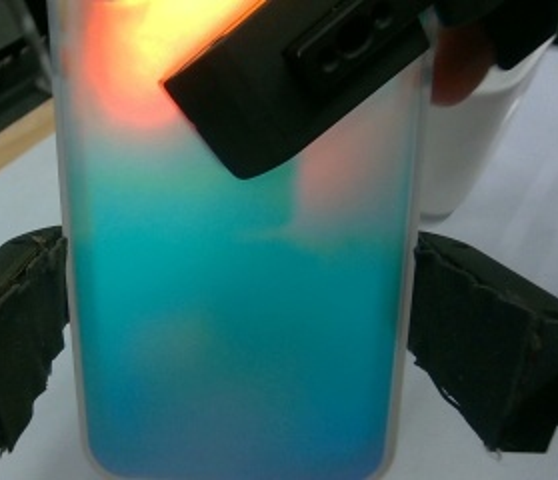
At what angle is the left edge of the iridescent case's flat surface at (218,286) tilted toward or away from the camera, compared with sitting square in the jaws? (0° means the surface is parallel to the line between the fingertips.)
2 deg away.

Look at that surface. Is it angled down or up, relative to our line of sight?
Down.

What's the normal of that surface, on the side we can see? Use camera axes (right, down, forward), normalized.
[0.15, 0.19, -0.97]

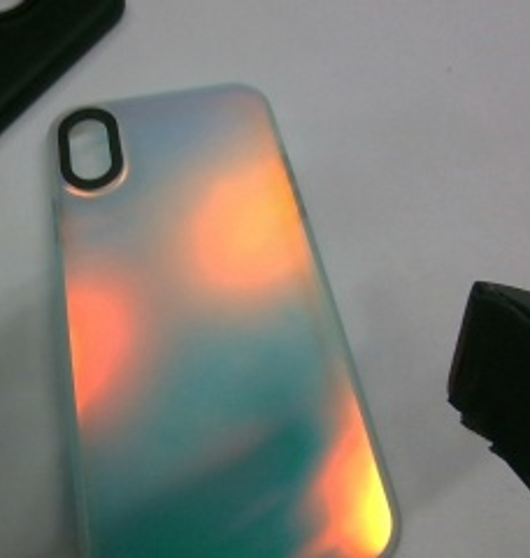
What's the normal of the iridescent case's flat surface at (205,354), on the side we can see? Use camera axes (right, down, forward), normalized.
[0.20, -0.38, -0.90]

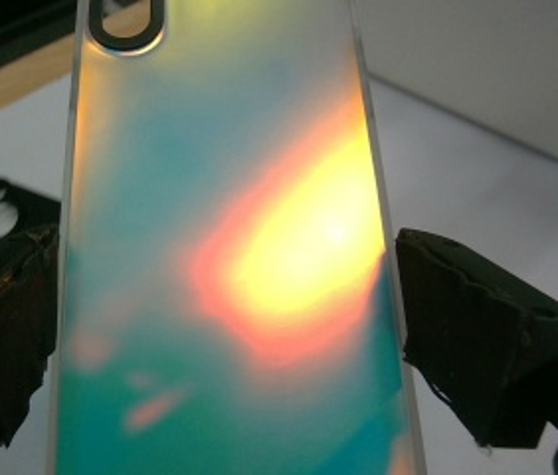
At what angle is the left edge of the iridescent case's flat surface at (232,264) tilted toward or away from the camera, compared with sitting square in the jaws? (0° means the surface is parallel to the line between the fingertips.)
1 deg away.

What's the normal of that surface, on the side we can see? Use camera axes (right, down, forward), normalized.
[0.19, -0.17, -0.97]

